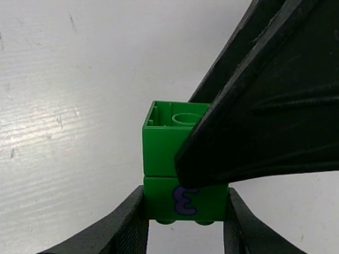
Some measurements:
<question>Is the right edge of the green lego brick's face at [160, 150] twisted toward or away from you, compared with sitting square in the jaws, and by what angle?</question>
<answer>2 degrees away from me</answer>
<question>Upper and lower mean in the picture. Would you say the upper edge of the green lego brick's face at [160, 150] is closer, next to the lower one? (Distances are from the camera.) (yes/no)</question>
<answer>yes</answer>
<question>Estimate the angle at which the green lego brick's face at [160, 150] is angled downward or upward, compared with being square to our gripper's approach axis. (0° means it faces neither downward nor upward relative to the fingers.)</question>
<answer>21 degrees upward</answer>
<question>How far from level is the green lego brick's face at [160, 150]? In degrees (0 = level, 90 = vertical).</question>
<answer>33 degrees</answer>
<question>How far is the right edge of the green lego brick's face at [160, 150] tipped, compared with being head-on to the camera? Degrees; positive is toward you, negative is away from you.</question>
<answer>5</answer>
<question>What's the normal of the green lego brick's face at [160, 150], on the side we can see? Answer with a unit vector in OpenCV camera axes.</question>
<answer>[-0.05, 0.43, -0.90]</answer>
